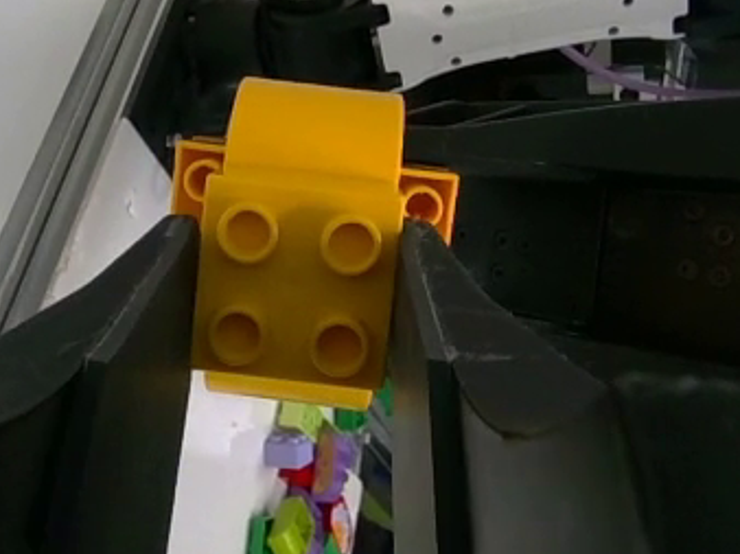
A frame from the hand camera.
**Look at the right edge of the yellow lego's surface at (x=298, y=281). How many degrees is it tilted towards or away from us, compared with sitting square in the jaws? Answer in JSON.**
{"direction": "towards", "degrees": 2}

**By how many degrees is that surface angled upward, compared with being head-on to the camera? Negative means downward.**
-7

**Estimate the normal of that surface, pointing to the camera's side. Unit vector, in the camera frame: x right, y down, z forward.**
x=0.02, y=0.12, z=-0.99

